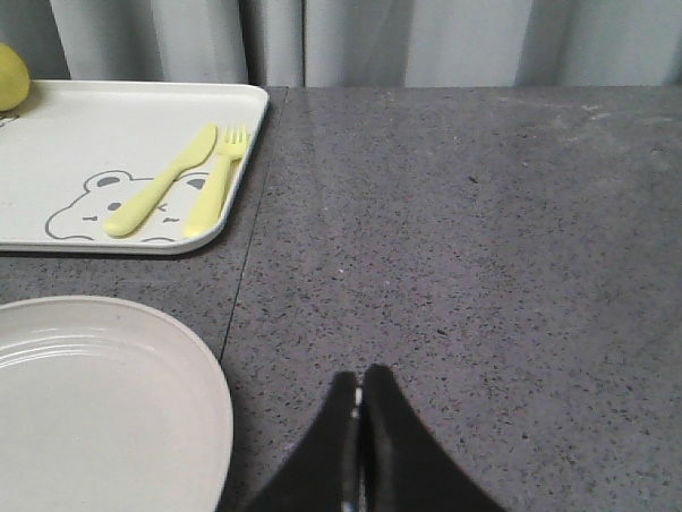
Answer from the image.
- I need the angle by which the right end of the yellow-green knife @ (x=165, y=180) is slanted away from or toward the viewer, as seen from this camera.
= Away by 49°
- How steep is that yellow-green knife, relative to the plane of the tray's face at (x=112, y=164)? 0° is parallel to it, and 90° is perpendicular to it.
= 2°
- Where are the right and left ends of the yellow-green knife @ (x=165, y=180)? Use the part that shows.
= (x=218, y=129) and (x=109, y=234)
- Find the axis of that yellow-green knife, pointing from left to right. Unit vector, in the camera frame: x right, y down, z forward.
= x=0.24, y=-0.58, z=0.78
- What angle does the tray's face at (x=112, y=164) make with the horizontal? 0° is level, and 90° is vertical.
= 1°
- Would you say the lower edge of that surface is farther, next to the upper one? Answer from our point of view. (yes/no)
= No
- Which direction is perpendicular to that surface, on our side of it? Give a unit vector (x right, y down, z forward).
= x=-0.02, y=-0.78, z=-0.63
